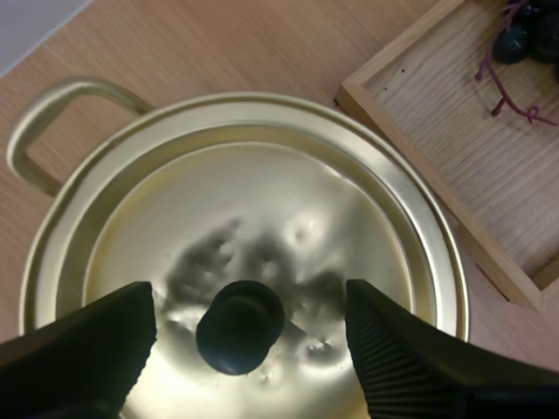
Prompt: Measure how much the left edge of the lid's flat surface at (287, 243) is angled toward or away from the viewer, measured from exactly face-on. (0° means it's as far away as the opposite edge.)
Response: 0 degrees.

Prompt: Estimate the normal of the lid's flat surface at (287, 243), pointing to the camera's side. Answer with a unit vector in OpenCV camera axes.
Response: x=-0.03, y=-0.03, z=-1.00

